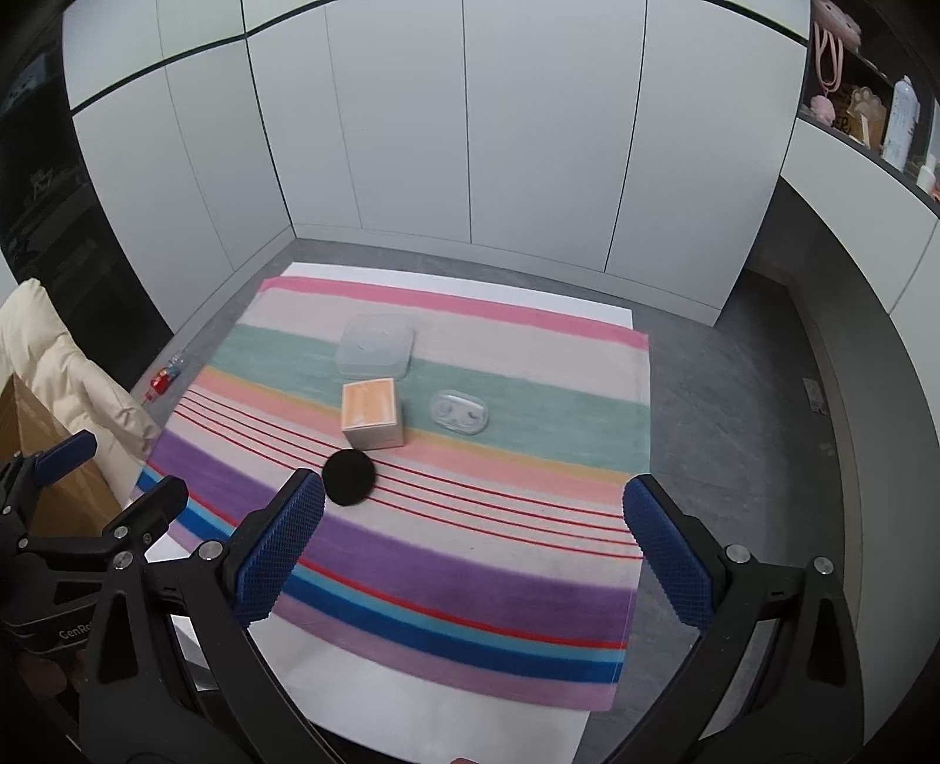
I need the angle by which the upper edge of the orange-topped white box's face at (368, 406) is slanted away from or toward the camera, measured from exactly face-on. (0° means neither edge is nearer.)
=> 34° away from the camera
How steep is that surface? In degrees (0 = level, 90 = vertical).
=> 1°
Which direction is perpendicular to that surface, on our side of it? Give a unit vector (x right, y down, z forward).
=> [-0.03, -0.59, -0.81]
